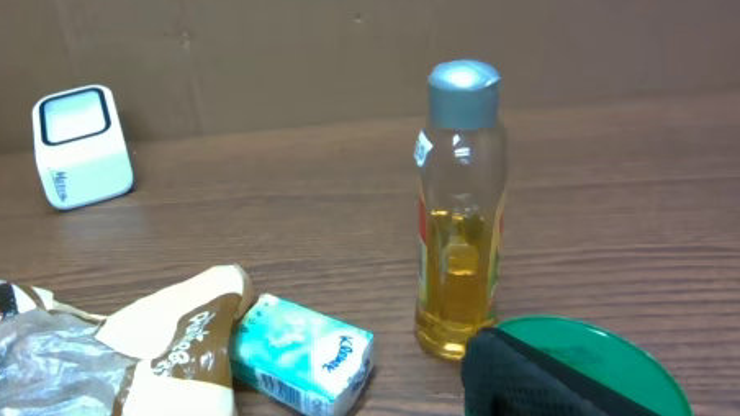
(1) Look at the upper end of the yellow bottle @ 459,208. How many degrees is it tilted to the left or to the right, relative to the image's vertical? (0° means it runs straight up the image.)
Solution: to the right by 2°
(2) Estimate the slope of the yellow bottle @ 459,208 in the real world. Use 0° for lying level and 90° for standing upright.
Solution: 85°
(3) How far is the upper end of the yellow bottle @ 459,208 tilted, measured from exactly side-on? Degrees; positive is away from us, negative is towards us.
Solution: -29
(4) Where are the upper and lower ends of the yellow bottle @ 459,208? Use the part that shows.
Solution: 465,61 and 452,359
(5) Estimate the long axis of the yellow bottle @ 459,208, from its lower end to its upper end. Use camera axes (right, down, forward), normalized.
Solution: x=-0.01, y=-0.89, z=-0.46
